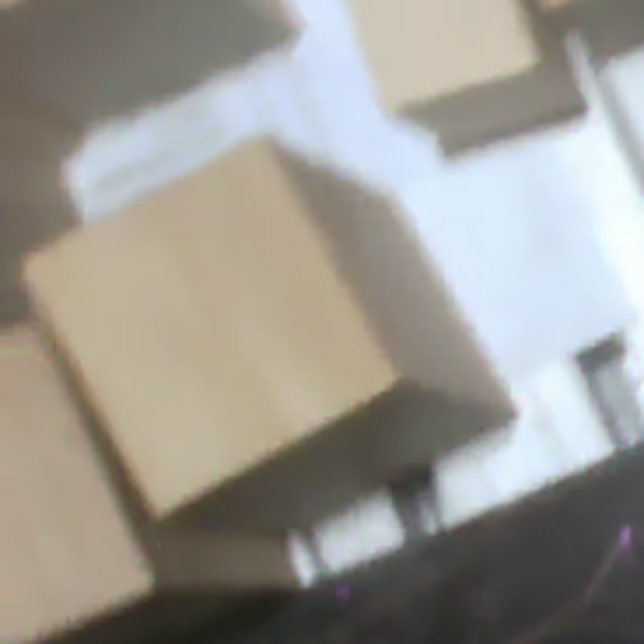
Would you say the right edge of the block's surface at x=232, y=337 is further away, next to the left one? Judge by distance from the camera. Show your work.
Normal (right, down, forward): (-0.39, -0.08, -0.92)
Result: no

